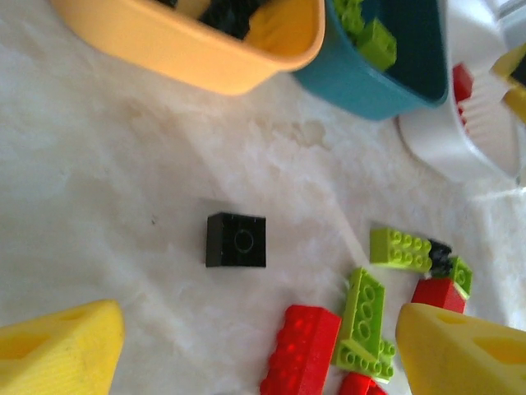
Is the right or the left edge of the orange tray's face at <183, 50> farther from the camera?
left

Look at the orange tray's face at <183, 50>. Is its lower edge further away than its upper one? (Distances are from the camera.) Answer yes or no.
yes

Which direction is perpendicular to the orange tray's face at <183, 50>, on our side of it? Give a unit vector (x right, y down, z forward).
(-0.12, 0.99, -0.08)

